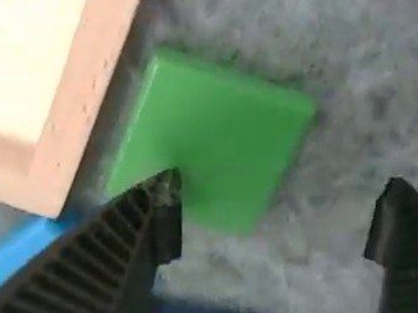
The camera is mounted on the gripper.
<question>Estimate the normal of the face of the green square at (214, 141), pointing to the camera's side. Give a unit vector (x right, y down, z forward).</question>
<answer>(0.00, 0.50, -0.87)</answer>
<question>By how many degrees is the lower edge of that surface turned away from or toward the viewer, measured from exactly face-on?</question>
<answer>away by 28°</answer>
